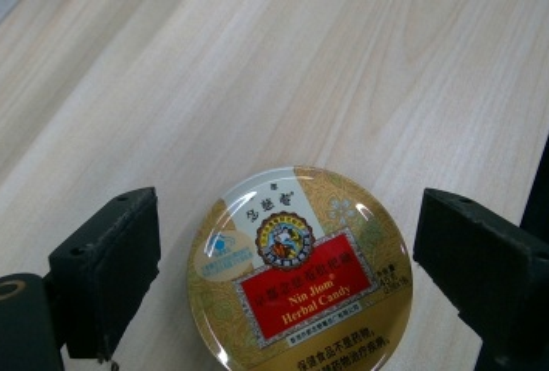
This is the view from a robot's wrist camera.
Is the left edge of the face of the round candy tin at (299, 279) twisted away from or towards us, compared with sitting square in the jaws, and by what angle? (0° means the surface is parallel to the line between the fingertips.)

2 degrees towards us

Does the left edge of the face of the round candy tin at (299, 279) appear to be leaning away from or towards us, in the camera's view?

Towards us

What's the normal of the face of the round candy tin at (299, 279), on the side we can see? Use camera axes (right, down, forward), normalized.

x=0.09, y=-0.24, z=-0.97

